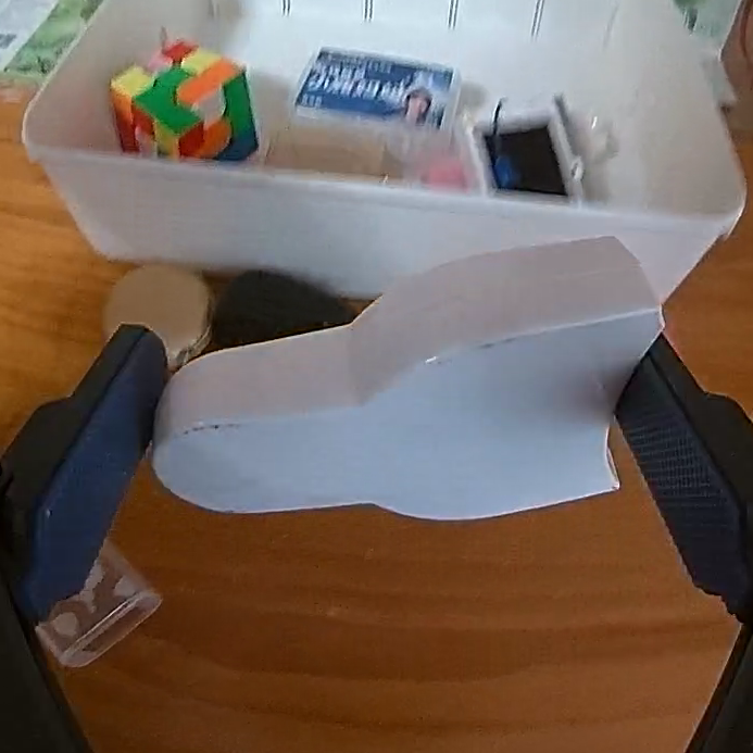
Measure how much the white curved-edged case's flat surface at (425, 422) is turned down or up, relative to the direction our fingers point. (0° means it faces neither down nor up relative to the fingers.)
7° down

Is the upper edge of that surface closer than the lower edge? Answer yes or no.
yes

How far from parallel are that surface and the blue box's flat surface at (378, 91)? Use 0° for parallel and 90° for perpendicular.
66°

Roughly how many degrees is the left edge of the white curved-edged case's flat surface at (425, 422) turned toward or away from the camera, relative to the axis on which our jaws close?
4° toward the camera

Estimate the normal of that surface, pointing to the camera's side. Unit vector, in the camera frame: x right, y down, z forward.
[0.05, 0.65, -0.75]

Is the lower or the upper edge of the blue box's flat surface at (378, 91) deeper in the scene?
the upper edge

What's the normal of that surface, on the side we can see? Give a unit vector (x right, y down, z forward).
[0.02, -0.42, -0.91]

